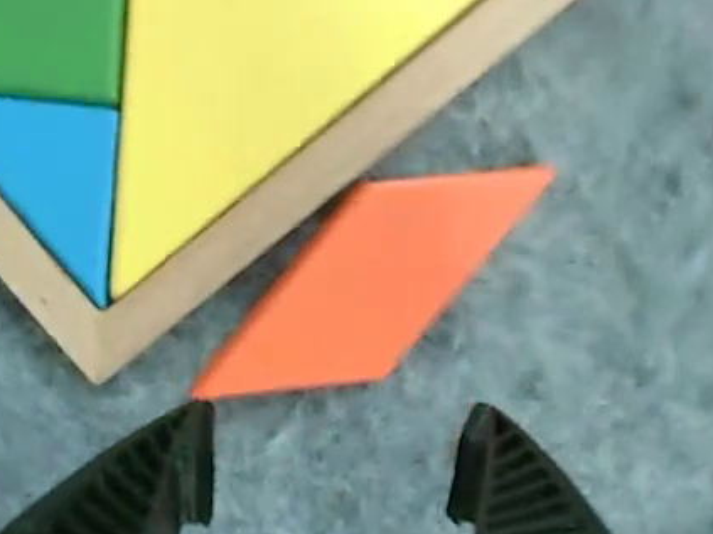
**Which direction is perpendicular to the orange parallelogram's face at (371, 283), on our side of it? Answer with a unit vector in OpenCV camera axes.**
[0.17, 0.15, -0.97]

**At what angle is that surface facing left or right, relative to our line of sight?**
11° right

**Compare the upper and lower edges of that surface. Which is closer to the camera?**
the upper edge

